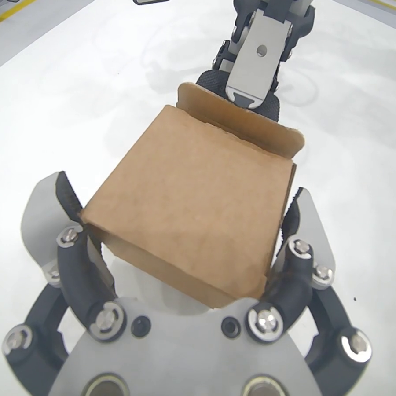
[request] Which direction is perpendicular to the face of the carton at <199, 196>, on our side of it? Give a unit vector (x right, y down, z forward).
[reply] [0.19, -0.38, -0.91]
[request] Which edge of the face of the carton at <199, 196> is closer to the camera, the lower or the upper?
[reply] lower
